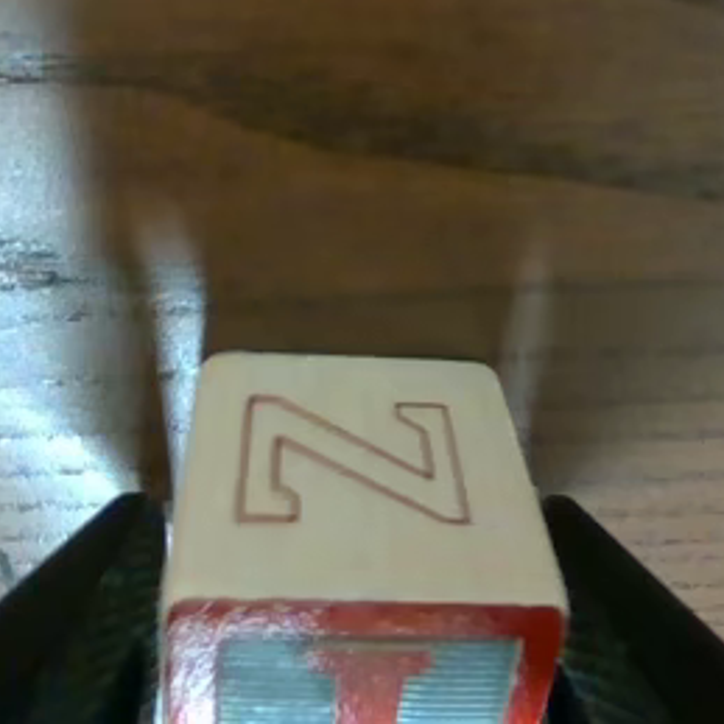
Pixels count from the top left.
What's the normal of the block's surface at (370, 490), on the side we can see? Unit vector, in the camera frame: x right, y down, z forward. (0.11, -0.78, -0.62)
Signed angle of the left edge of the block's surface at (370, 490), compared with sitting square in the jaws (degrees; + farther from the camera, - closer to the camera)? -5
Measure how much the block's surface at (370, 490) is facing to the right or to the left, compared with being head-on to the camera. right by 9°
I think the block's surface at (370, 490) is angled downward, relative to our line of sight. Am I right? no
